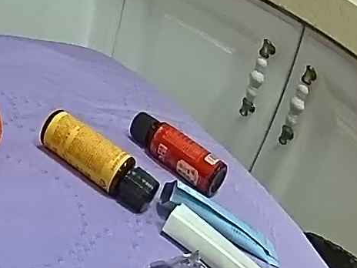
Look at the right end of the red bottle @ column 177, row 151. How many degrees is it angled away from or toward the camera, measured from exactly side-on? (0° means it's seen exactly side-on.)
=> 23 degrees toward
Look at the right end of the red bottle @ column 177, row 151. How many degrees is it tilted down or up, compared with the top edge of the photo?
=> 35 degrees down
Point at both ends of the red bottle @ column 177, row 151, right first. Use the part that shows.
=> column 221, row 184 and column 132, row 121
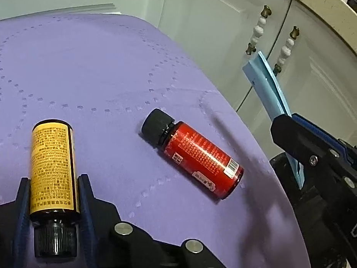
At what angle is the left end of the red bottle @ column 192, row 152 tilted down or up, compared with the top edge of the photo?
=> 39 degrees up
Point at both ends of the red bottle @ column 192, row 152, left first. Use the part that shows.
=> column 146, row 117 and column 234, row 188
